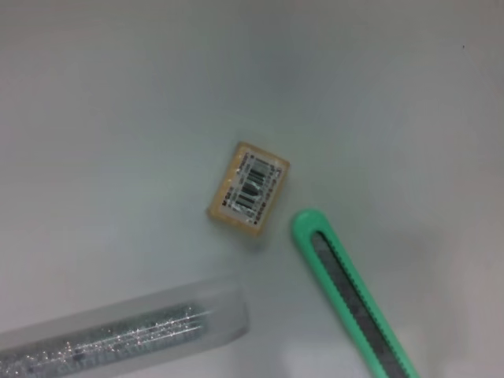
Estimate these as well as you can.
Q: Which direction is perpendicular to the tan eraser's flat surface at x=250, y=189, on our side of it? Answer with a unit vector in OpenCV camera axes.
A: [0.10, -0.09, -0.99]
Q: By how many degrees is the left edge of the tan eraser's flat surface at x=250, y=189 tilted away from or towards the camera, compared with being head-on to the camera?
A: towards by 5°
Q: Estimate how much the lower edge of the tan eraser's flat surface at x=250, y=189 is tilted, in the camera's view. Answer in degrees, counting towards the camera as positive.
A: 5
